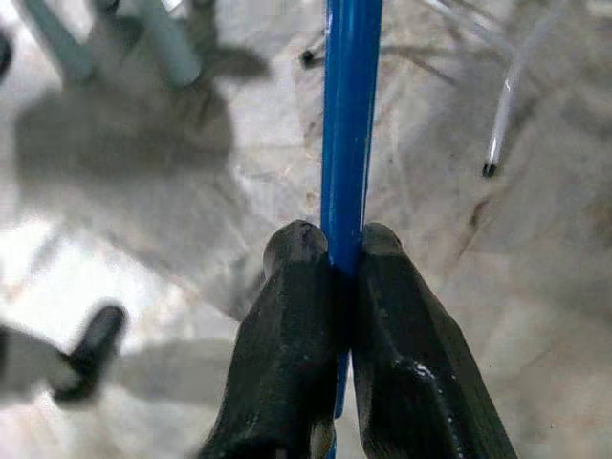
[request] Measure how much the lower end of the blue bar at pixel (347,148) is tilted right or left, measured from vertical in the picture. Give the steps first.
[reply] Ends: lower (340,278); upper (354,0)
Result: 3 degrees left
